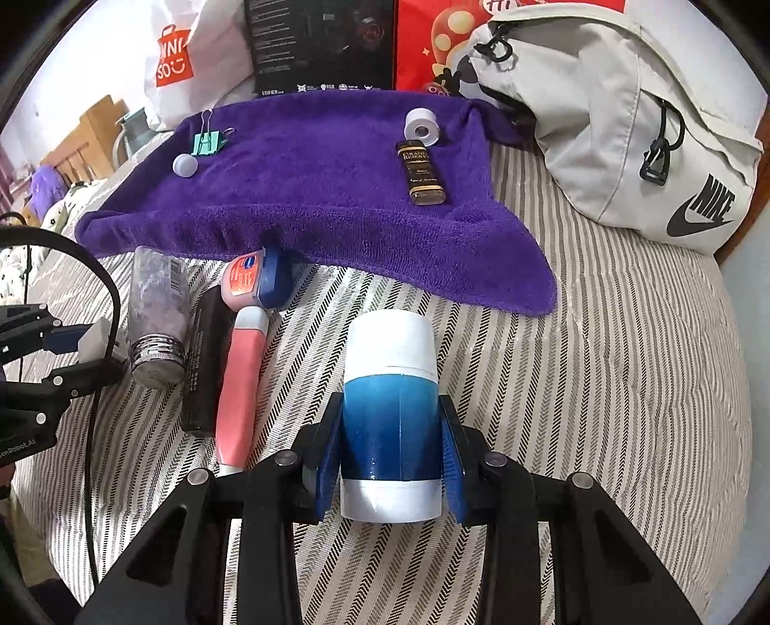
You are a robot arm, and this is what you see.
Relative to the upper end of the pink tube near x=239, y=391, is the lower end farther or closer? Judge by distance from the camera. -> Closer
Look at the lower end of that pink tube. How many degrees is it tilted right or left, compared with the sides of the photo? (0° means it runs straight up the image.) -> 8° left
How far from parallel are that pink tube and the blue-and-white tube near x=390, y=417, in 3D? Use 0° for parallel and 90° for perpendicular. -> 3°
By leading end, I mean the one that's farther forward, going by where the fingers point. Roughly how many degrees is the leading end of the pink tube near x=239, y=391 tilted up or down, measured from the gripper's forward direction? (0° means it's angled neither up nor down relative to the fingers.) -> 48° up
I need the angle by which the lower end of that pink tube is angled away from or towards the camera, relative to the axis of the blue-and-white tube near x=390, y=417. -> 2° towards
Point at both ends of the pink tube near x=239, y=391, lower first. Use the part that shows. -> x=231, y=477 and x=254, y=306
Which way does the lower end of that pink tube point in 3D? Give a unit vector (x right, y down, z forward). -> (0.01, 0.87, -0.50)
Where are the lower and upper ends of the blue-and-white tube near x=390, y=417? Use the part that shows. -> x=395, y=523 and x=386, y=310
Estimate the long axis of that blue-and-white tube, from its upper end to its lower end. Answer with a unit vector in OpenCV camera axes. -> (0.03, 0.89, -0.46)
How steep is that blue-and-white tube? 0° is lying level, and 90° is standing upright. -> 3°
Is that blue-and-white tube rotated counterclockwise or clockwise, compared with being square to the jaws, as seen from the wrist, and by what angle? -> 3° counterclockwise
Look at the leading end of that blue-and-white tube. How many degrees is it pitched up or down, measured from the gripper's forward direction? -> 51° up
